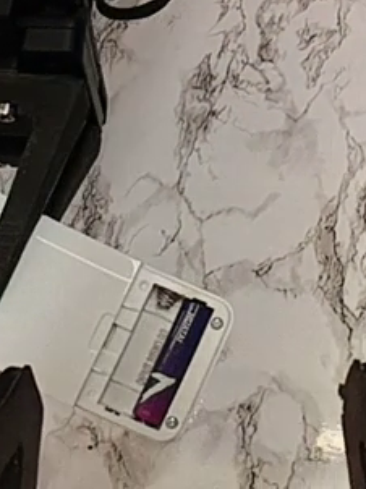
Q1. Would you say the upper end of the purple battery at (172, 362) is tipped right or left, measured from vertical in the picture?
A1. right

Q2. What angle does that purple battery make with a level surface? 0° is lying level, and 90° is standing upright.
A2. 5°

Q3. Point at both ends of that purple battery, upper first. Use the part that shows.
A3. (200, 302) and (143, 422)

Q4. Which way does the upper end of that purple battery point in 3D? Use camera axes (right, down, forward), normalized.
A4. [0.41, -0.90, 0.16]

